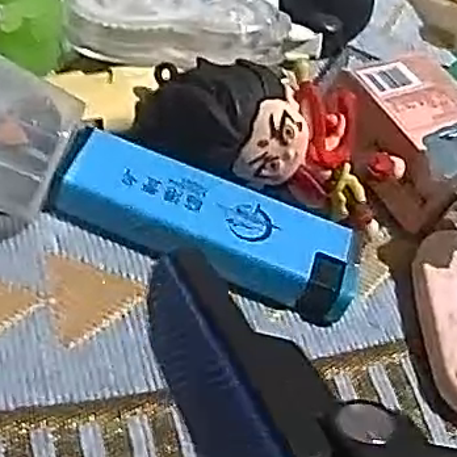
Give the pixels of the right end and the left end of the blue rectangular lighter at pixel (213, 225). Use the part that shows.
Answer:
(358, 285) and (66, 162)
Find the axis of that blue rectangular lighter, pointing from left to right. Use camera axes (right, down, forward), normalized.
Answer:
[0.92, 0.39, 0.03]
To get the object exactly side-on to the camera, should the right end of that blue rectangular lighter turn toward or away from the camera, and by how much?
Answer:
turn it toward the camera by 1 deg
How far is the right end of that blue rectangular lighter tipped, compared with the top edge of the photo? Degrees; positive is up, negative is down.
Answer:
-23
